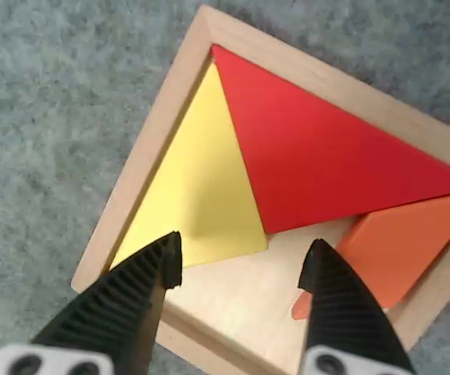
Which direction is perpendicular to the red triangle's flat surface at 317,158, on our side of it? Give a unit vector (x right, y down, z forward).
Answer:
x=-0.21, y=0.16, z=-0.97
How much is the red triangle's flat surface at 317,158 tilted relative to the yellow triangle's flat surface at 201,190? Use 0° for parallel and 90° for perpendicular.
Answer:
0 degrees
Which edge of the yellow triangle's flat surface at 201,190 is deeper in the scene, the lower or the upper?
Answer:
lower
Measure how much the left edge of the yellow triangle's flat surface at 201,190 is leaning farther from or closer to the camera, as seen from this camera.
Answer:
16 degrees farther
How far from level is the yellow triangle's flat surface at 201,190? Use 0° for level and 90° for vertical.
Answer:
1 degree
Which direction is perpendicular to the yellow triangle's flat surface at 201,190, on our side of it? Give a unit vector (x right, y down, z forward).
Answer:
x=-0.20, y=0.15, z=-0.97
